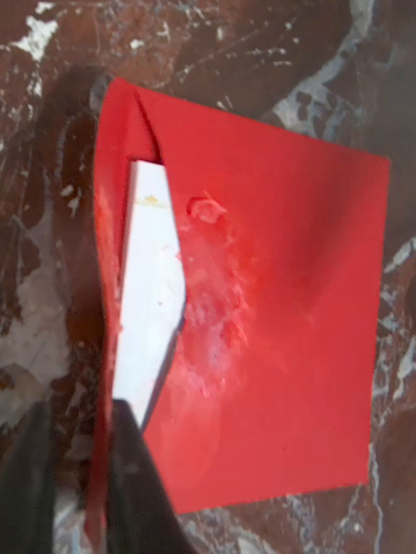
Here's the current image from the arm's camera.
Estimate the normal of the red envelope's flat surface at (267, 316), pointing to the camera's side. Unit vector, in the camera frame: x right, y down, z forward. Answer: (0.64, 0.12, -0.76)
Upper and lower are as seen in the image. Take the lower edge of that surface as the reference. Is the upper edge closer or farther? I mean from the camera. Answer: Closer.
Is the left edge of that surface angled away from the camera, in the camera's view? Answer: No.
